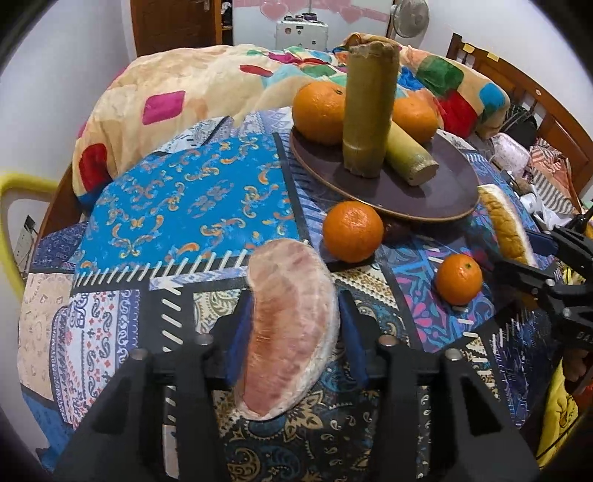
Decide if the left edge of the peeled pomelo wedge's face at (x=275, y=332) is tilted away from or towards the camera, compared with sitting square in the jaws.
away
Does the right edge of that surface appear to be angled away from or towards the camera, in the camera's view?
towards
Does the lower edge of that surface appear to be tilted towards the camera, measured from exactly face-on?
yes
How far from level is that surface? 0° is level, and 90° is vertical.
23 degrees
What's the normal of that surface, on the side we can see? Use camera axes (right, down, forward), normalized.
x=-0.36, y=-0.56, z=-0.75
